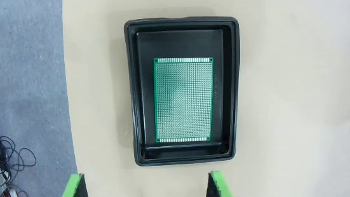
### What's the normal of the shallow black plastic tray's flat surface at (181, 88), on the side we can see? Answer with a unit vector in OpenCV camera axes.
[0.09, 0.25, -0.96]

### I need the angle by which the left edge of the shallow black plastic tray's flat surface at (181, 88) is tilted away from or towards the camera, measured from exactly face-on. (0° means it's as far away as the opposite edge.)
7 degrees towards the camera

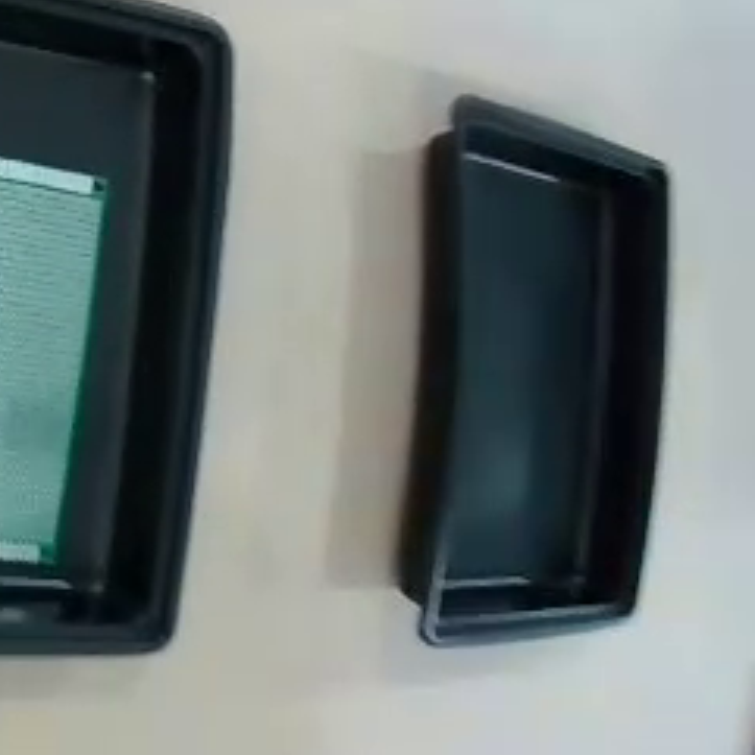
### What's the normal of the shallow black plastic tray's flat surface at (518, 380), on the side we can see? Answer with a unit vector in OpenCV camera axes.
[0.64, 0.08, -0.76]

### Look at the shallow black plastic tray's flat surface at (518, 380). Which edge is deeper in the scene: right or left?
the right edge

